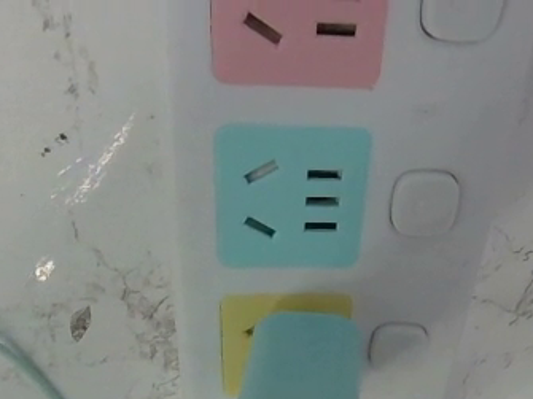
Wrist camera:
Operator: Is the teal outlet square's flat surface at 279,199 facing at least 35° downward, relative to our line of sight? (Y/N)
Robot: N
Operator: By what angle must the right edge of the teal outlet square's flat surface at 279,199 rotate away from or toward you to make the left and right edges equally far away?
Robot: turn it toward me by 4°
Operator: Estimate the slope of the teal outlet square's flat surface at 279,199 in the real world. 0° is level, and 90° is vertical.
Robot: 1°
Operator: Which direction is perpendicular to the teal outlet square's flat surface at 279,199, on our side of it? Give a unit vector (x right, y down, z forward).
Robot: x=0.05, y=0.38, z=-0.92
